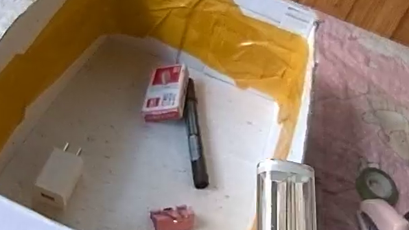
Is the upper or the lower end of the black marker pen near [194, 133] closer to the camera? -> Lower.
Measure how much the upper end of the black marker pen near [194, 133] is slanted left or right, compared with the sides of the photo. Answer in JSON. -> {"direction": "left", "degrees": 7}
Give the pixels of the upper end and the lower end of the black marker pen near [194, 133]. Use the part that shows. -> [187, 78] and [201, 188]
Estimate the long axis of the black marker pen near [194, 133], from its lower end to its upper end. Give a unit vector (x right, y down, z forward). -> (-0.11, -0.74, 0.67)
